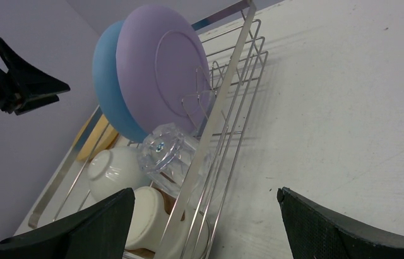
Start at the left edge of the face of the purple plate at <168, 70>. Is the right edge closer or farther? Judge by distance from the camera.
farther
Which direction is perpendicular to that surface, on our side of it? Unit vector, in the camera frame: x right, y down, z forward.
[0.78, 0.01, -0.63]
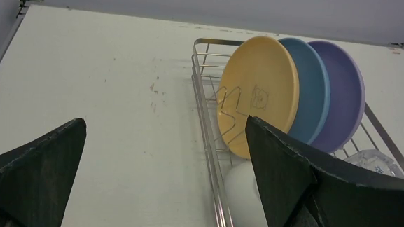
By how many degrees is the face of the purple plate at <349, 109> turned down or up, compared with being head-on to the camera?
10° up
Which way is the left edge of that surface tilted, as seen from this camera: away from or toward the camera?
away
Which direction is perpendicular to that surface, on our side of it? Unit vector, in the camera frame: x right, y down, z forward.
[-0.90, -0.15, -0.42]
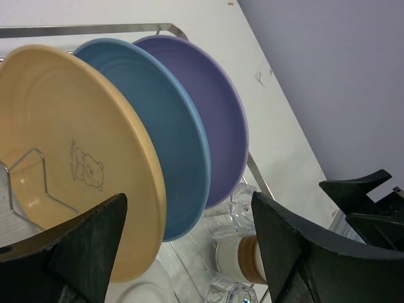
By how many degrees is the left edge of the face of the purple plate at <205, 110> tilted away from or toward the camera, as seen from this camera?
24° away
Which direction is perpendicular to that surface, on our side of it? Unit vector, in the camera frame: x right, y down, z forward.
[-0.41, 0.27, -0.87]
